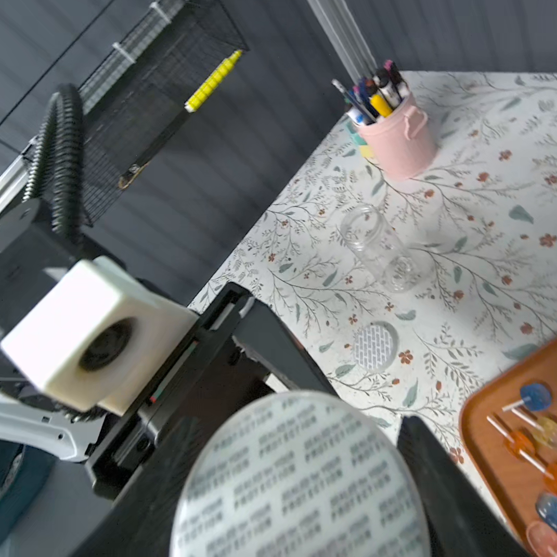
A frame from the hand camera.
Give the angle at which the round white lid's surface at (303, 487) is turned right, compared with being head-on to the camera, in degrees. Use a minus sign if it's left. -2
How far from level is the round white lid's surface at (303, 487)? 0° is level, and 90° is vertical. 34 degrees
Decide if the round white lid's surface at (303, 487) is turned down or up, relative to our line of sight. up
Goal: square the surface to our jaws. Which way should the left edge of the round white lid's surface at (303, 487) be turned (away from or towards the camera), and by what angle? turn it towards the camera by 2 degrees
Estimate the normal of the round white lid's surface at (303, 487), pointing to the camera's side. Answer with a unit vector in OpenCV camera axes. (-0.08, -0.63, -0.77)
